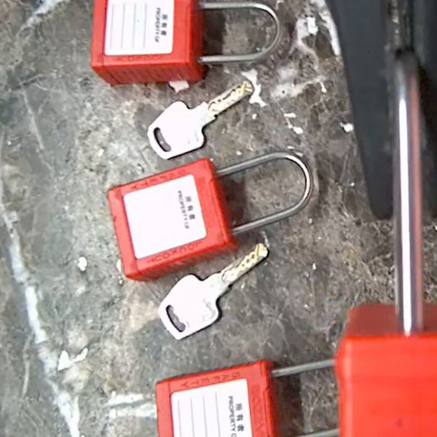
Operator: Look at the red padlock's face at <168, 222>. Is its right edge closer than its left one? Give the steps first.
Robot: Normal (right, down, forward): [-0.23, -0.16, -0.96]
Result: yes
